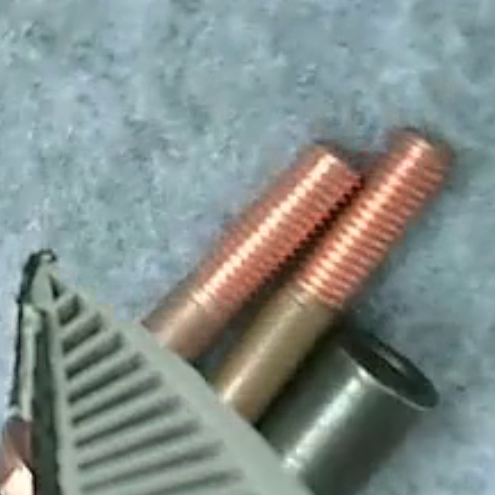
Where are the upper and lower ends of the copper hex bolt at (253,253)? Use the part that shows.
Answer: (342,157) and (166,346)
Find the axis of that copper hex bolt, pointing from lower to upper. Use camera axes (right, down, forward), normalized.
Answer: [0.64, -0.73, -0.23]
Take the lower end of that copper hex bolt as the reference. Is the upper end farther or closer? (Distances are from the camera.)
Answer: closer
